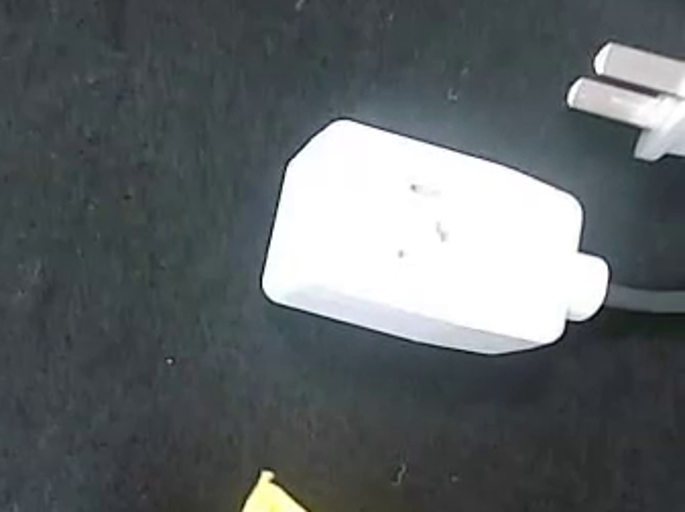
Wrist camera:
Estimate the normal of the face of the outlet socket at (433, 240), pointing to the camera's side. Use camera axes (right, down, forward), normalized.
(0.43, -0.19, -0.88)

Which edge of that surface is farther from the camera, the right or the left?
right

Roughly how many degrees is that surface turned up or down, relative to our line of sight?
13 degrees up

